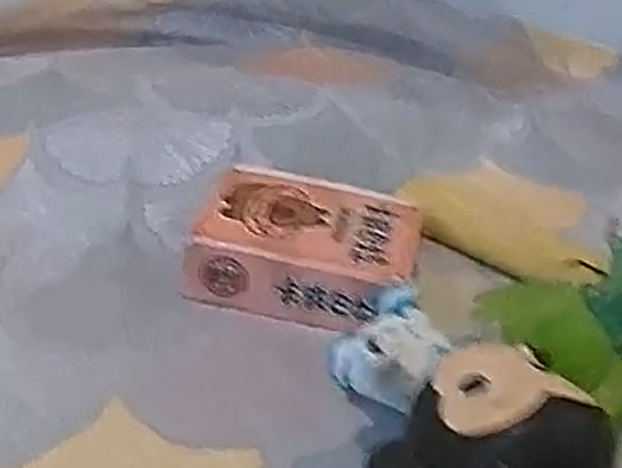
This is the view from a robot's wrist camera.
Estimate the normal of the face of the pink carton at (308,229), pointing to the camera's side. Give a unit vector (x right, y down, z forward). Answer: x=0.13, y=-0.83, z=-0.53
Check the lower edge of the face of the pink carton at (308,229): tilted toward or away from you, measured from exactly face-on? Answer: Toward me
